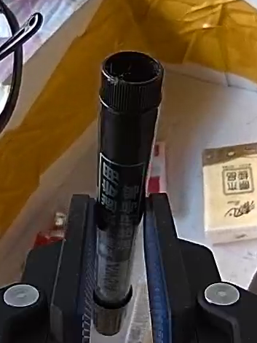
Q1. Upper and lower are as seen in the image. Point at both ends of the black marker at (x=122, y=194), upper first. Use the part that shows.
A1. (x=137, y=51) and (x=106, y=335)

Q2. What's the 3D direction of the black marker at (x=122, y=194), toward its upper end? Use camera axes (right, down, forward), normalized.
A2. [0.09, -0.78, -0.63]

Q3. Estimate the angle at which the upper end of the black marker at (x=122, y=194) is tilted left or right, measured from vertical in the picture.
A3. right by 6 degrees

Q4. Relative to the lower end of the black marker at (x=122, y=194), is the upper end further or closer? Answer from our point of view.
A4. closer

